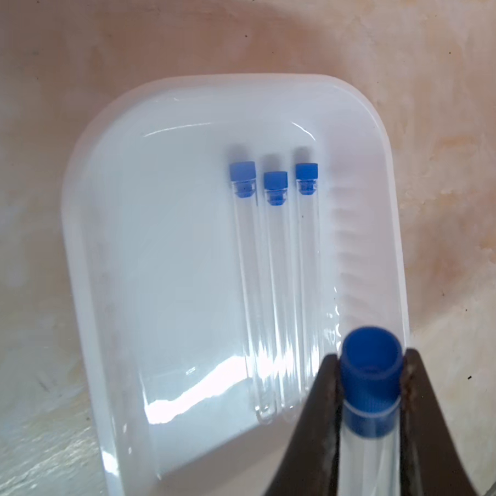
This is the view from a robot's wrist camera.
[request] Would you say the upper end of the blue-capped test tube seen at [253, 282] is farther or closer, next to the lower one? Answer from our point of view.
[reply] Closer
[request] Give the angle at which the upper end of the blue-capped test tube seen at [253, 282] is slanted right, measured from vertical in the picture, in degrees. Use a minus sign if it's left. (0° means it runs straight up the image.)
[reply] -6
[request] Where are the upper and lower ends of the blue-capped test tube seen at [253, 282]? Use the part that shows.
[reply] [240, 161] and [268, 421]
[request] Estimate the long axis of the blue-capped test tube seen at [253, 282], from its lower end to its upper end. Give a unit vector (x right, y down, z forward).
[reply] [-0.14, -0.95, -0.27]
